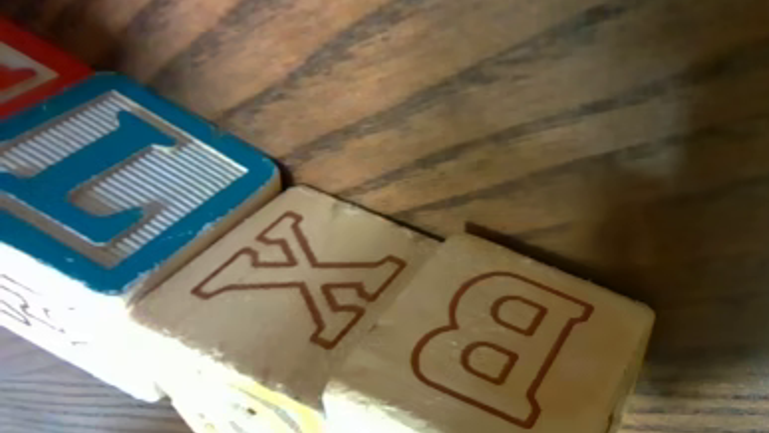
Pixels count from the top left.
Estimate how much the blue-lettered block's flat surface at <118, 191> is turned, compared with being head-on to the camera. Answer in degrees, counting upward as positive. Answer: 36
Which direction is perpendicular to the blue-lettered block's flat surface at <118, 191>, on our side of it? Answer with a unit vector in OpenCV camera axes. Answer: (0.06, -0.55, -0.83)
